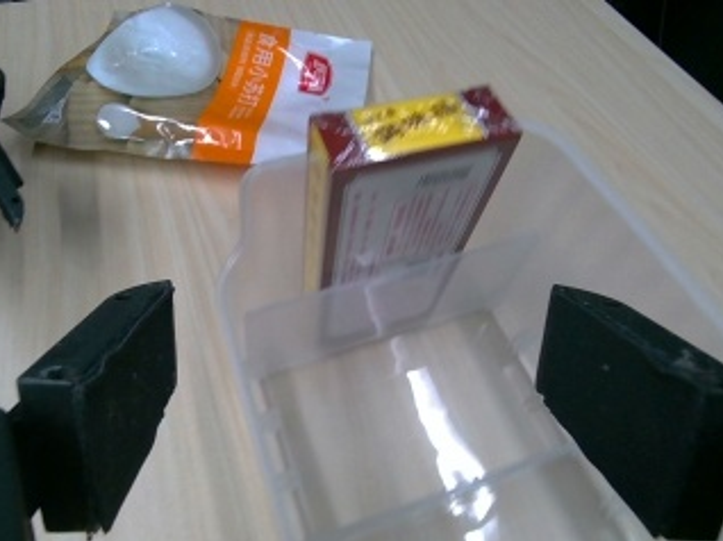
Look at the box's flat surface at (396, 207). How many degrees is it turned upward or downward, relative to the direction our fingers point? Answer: Downward by 41 deg.
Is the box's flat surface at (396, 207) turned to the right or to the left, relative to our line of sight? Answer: To the right.
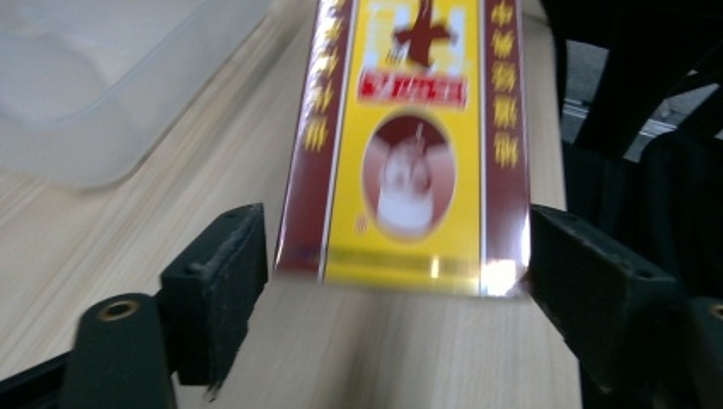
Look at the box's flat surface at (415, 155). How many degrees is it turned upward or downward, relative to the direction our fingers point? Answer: Upward by 32 deg.
